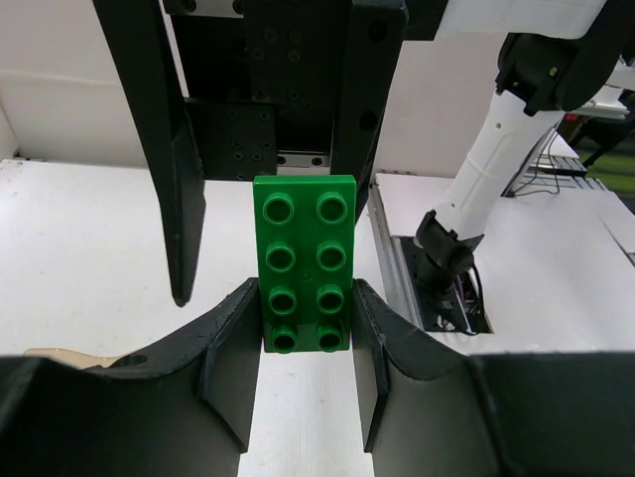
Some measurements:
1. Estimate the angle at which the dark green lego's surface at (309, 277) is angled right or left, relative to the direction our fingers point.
right by 5 degrees
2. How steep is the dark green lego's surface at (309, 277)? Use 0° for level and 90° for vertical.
67 degrees
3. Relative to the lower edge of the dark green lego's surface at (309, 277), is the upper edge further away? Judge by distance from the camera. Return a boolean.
false
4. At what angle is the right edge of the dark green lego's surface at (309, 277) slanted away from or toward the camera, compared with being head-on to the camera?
away by 3 degrees
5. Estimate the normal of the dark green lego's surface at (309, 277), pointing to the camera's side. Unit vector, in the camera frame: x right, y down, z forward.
[0.07, 0.39, -0.92]
